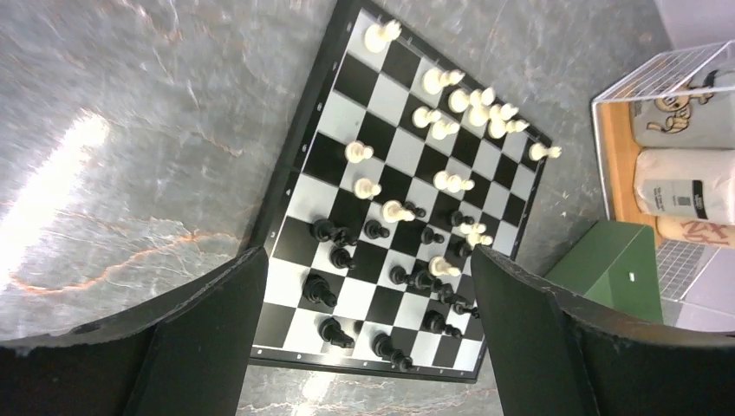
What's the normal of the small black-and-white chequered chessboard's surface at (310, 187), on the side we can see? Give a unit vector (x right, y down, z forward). [0.51, 0.12, -0.85]
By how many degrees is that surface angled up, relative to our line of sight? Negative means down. -5
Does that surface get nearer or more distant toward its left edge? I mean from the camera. nearer
